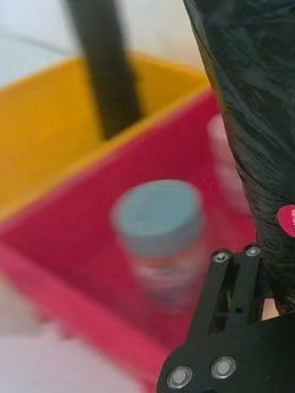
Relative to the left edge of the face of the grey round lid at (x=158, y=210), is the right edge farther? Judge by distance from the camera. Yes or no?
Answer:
no
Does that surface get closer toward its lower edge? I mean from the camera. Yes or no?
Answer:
yes
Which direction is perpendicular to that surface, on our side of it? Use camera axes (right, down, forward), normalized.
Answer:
x=-0.21, y=-0.69, z=-0.69
